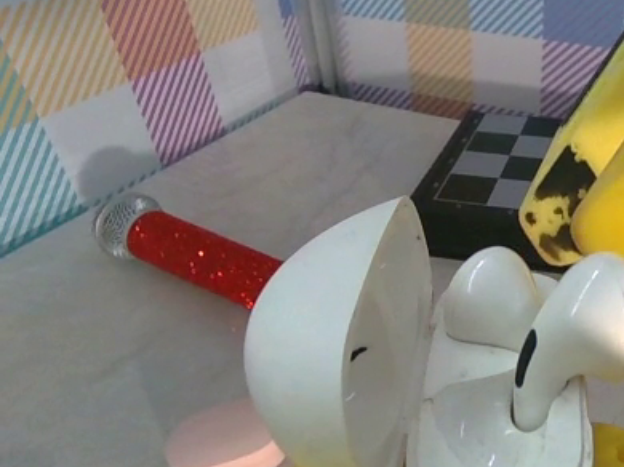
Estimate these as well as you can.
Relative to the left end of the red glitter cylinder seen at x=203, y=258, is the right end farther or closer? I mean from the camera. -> closer
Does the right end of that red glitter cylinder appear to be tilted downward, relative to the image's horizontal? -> yep
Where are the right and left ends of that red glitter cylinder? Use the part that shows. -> x=270, y=286 and x=130, y=227
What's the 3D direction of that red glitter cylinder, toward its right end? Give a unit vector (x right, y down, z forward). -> (0.76, 0.30, -0.58)
